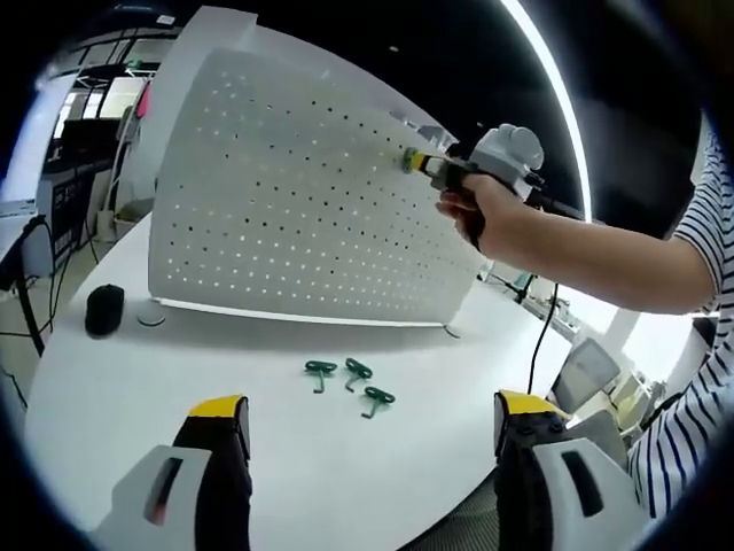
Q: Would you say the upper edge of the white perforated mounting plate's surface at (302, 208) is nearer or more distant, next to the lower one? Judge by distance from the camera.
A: Nearer
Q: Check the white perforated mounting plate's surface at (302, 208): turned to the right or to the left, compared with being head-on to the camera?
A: Right
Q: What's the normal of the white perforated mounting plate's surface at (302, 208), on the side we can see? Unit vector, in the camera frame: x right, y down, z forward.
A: x=0.46, y=0.46, z=-0.76
